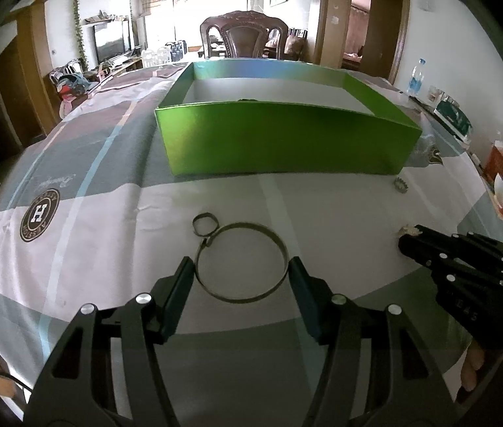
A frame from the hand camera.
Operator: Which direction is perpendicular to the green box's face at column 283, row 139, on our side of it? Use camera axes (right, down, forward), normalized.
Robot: [0.10, 0.81, -0.58]
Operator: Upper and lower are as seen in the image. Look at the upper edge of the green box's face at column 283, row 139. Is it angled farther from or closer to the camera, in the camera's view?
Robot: closer to the camera
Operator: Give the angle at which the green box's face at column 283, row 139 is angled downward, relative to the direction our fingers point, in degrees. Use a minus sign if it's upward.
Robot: 38
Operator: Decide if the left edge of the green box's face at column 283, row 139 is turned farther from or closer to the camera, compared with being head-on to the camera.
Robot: closer to the camera
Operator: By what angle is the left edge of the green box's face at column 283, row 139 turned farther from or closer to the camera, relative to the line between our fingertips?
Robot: closer to the camera by 4 deg
